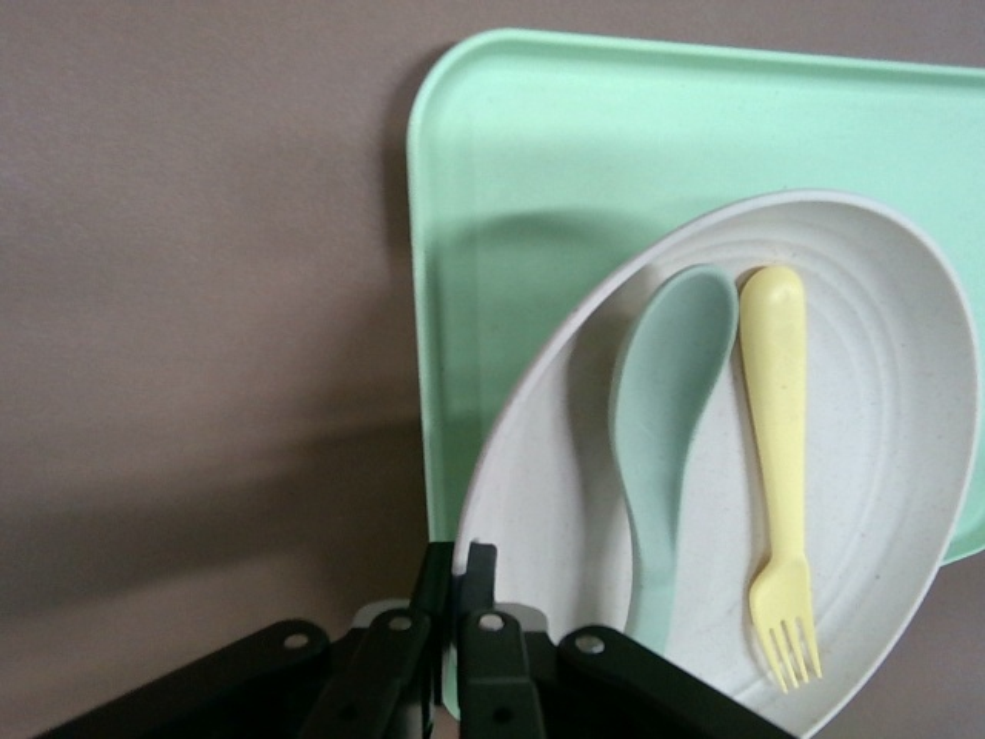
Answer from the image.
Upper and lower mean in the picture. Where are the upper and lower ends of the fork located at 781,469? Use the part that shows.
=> 770,266 and 791,692
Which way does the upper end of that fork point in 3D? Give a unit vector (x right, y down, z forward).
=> (-0.21, -0.92, -0.32)
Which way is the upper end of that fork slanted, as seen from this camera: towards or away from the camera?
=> towards
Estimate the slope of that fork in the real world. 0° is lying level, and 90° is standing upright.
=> 2°
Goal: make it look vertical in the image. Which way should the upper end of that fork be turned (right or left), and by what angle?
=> turn it 3° right
